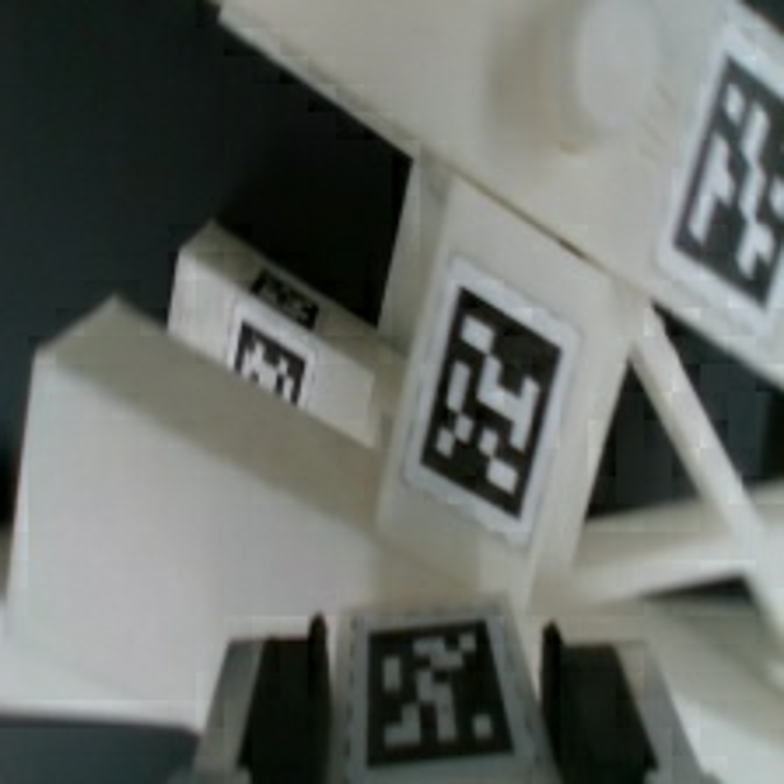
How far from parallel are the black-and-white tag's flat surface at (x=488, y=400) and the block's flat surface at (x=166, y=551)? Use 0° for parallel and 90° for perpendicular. 1 degree.
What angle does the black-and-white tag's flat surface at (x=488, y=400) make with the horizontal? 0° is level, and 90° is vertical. 2 degrees.
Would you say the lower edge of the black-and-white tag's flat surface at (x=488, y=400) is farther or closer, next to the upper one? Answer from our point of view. Farther.
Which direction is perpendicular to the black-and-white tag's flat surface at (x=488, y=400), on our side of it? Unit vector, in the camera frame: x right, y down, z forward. x=0.05, y=0.22, z=-0.98
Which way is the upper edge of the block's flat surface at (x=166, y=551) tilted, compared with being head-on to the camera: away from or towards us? Towards.
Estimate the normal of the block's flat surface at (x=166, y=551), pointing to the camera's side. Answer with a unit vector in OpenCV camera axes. x=0.03, y=0.20, z=-0.98
